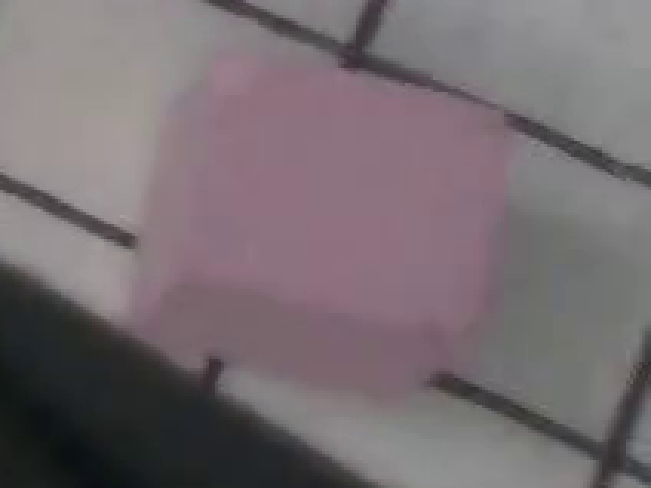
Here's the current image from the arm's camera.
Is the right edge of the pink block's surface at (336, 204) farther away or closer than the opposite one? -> farther away
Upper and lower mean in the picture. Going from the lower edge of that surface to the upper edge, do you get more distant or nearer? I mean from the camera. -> more distant
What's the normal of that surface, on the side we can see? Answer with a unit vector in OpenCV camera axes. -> [0.21, -0.25, -0.95]
